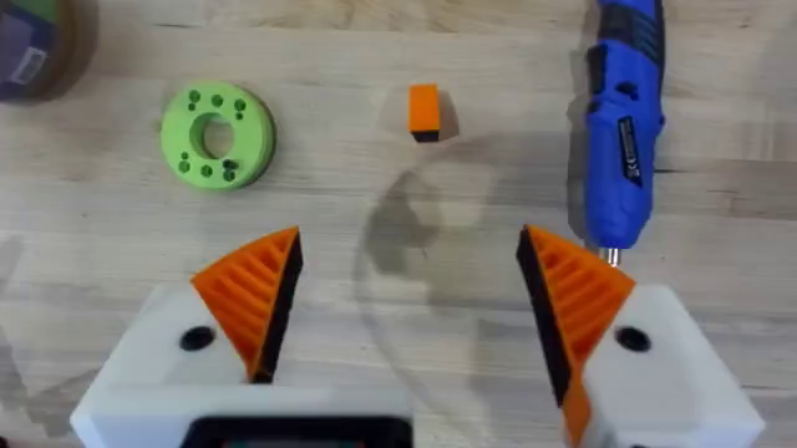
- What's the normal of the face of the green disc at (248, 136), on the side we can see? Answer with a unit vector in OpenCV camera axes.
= (-0.09, 0.10, -0.99)
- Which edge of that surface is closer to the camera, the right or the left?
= The right edge.
